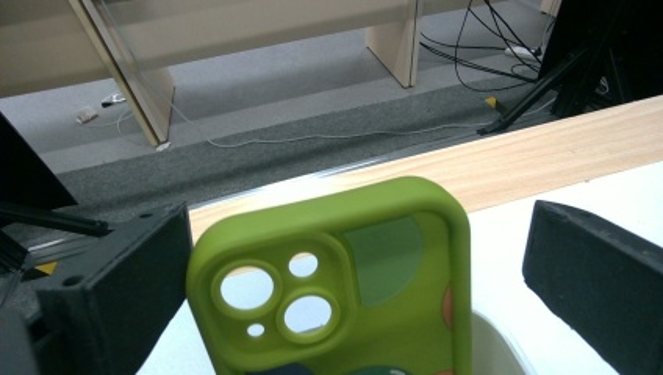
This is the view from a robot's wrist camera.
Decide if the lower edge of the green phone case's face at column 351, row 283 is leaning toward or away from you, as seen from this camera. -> Away.
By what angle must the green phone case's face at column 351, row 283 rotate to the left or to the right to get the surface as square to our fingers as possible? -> Turn it 12 degrees left.
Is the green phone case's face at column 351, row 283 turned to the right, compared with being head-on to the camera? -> Yes.
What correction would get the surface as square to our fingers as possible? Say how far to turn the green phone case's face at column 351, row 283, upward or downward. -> Turn it 2 degrees up.
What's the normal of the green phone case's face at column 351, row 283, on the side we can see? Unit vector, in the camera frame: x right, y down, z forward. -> (0.21, 0.33, -0.92)
